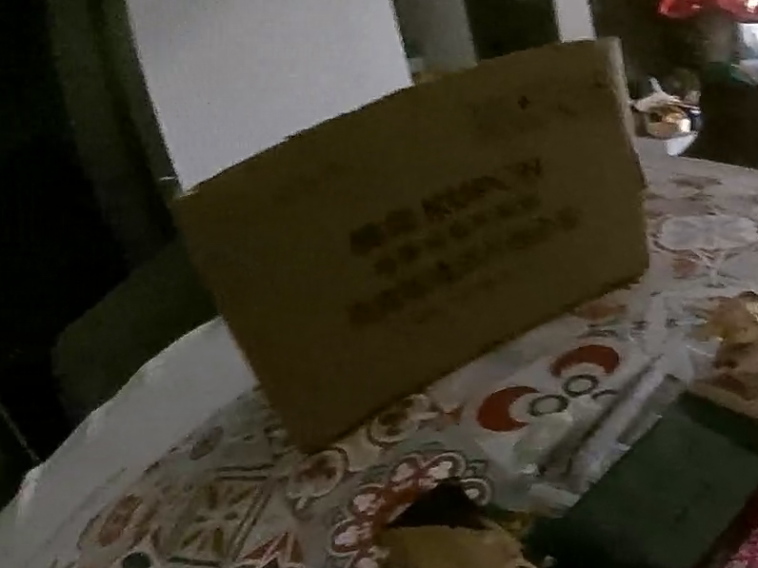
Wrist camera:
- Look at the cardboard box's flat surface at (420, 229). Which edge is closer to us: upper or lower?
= The upper edge
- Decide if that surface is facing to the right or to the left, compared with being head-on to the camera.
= To the right
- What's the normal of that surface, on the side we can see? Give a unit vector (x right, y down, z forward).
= x=0.24, y=0.24, z=-0.94
